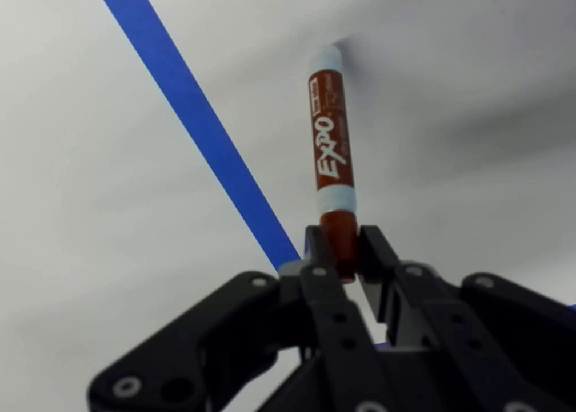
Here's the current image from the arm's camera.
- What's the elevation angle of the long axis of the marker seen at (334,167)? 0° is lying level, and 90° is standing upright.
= 60°.
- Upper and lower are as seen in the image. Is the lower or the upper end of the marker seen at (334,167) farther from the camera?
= Upper.
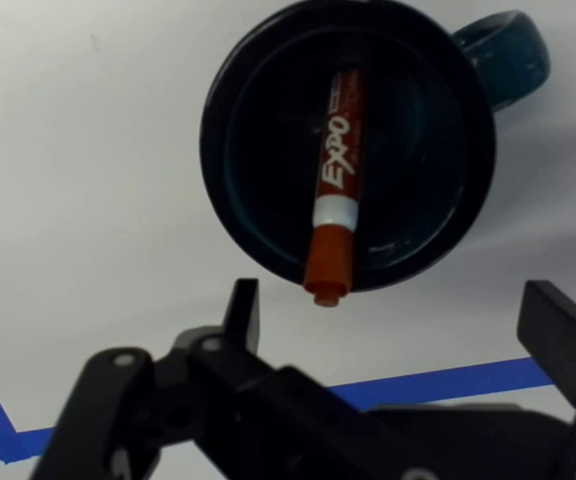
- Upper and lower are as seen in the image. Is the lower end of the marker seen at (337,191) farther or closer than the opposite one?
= Closer.
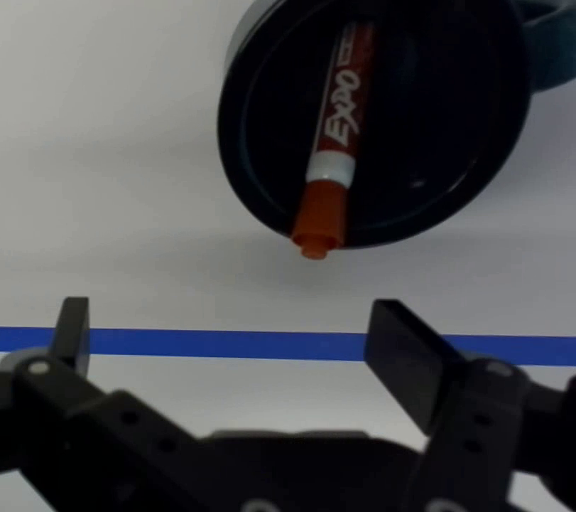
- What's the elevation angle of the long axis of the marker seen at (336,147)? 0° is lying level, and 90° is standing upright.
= 47°.
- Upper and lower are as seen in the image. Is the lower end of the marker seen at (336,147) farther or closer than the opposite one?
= Closer.
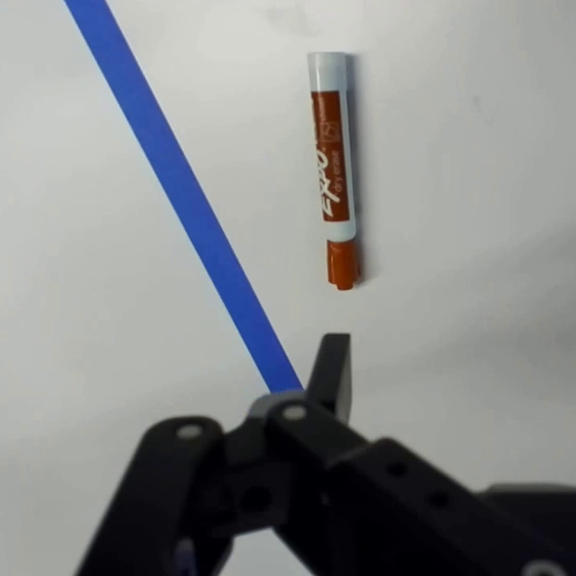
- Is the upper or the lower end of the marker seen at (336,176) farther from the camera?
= Lower.
